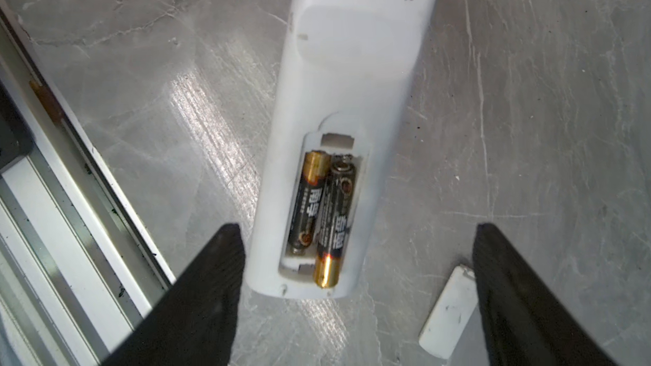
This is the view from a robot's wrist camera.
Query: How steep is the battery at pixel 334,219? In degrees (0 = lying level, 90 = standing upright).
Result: 6°
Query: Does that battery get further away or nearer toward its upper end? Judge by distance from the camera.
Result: Nearer
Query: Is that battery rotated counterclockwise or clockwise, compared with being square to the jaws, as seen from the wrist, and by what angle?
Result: Clockwise by 11°
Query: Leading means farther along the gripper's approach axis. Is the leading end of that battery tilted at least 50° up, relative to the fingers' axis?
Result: Yes
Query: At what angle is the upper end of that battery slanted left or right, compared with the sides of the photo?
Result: Right by 9°
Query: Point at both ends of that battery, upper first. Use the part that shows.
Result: 343,159 and 323,288
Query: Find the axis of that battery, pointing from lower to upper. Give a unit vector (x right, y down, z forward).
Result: [0.14, -0.91, -0.39]
